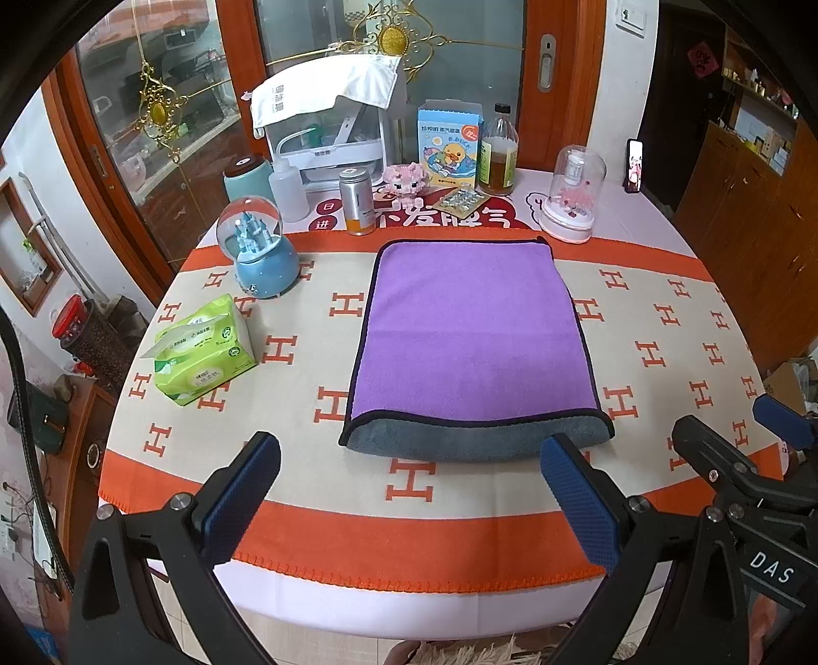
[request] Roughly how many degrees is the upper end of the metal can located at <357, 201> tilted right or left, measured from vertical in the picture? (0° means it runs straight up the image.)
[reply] 9 degrees left
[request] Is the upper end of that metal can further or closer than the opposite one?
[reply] closer
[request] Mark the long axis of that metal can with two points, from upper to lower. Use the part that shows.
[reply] <352, 168> and <363, 235>
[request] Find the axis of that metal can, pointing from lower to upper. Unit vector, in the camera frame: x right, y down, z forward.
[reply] [-0.05, -0.68, -0.73]
